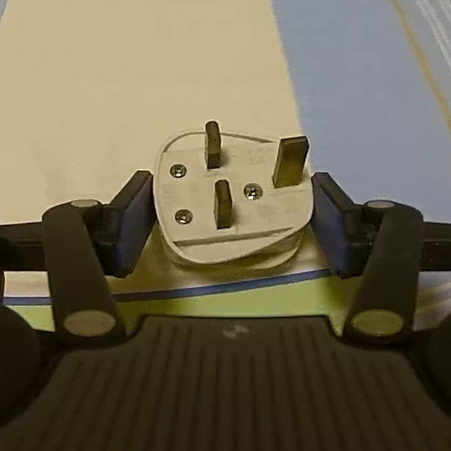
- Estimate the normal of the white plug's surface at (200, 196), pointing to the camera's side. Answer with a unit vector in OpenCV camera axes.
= (-0.06, -0.41, -0.91)
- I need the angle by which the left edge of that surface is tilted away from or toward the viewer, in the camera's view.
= away from the viewer by 7°
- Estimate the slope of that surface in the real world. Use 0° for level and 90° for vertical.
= 5°
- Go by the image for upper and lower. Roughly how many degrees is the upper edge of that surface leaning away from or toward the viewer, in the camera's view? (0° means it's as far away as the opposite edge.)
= away from the viewer by 28°
